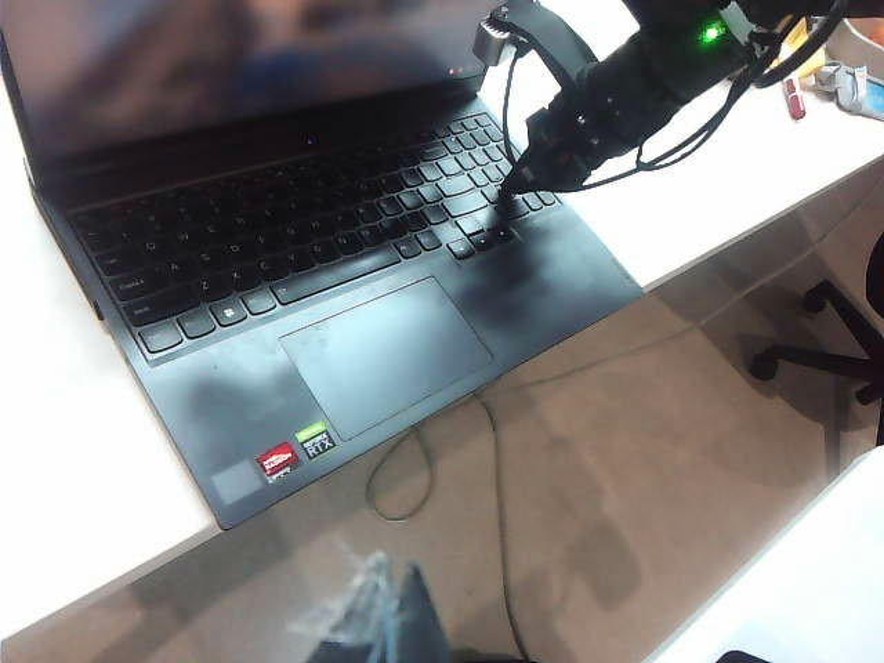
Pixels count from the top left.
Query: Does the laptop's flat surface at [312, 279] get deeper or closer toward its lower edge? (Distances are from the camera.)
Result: closer
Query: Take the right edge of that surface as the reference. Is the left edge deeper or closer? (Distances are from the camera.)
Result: closer
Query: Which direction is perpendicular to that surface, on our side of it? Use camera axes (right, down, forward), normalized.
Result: (0.32, -0.50, -0.80)
